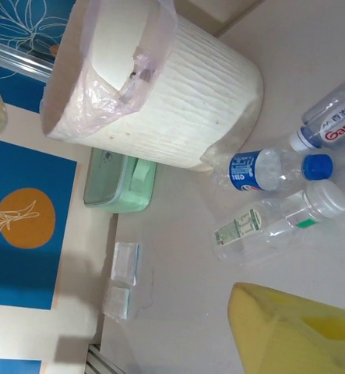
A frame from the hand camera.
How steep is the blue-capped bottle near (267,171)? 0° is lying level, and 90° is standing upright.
16 deg

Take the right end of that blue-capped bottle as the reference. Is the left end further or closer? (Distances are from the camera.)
Further

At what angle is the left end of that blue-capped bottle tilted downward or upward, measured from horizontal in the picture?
Downward by 2 deg

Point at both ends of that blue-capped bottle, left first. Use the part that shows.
(212,173) and (333,168)

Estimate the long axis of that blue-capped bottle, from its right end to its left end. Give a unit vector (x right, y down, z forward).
(-0.78, 0.00, 0.62)

